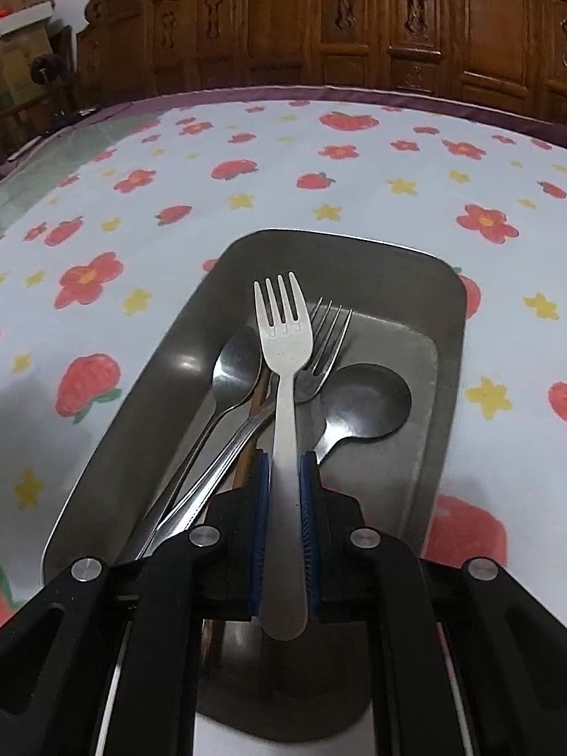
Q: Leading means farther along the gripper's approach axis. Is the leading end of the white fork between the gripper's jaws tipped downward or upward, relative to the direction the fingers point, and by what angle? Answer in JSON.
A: {"direction": "up", "degrees": 28}
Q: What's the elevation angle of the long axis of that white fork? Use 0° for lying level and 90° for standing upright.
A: 12°.
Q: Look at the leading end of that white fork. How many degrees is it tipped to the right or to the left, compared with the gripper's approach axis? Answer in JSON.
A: {"direction": "none", "degrees": 0}
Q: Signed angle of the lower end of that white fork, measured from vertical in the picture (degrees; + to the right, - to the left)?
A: 0
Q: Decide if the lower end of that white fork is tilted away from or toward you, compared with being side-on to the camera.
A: Toward.
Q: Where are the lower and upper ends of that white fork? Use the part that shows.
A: (x=284, y=640) and (x=285, y=272)
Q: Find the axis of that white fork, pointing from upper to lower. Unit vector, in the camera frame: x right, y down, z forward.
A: (-0.01, 0.69, -0.72)
